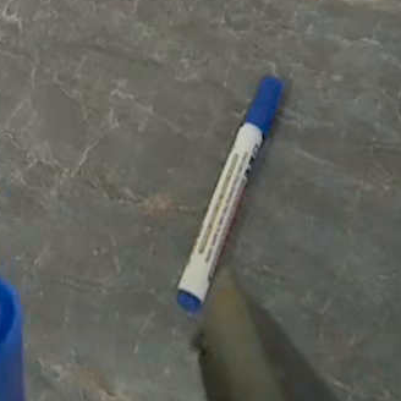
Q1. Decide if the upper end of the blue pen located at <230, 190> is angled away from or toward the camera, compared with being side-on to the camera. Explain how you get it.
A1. Ends: upper <274, 77>; lower <184, 308>
Axis, lower to upper (right, down, forward): x=0.41, y=-0.84, z=0.36
Result: Away from the camera.

